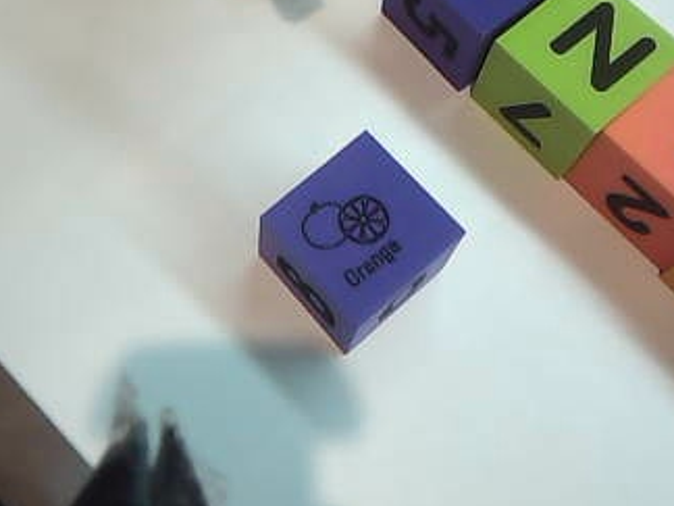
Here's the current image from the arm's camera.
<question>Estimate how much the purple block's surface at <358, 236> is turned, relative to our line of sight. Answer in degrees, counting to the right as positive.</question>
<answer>5</answer>
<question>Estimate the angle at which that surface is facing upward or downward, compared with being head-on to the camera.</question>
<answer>up by 16 degrees</answer>
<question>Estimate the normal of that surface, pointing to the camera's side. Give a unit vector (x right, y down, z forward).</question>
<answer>(0.06, -0.25, -0.97)</answer>
